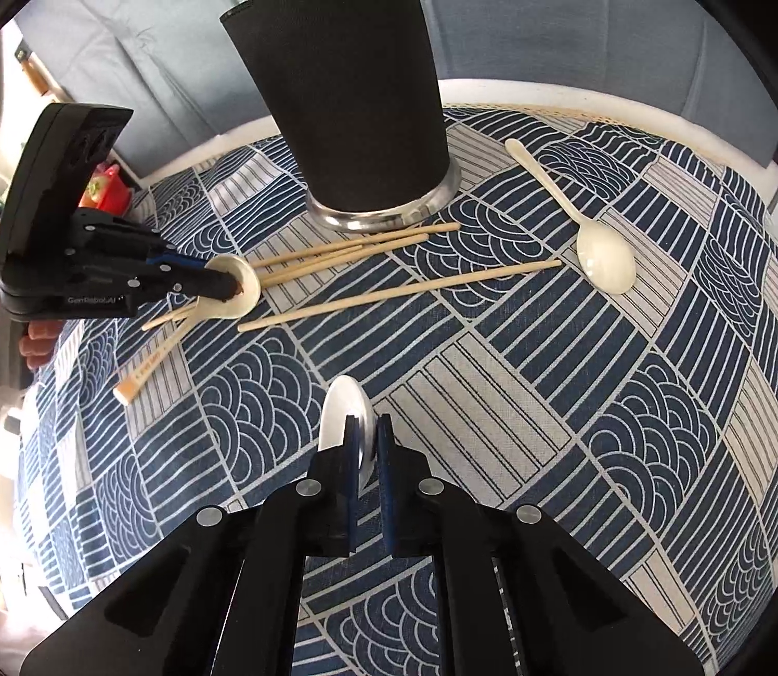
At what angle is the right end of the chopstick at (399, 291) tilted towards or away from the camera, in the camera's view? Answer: towards by 5°
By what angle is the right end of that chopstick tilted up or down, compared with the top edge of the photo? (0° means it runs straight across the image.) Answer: up by 12°
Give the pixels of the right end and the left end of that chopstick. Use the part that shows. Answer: (561, 262) and (237, 329)
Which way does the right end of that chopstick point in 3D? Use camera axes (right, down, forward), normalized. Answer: [0.97, -0.19, -0.12]
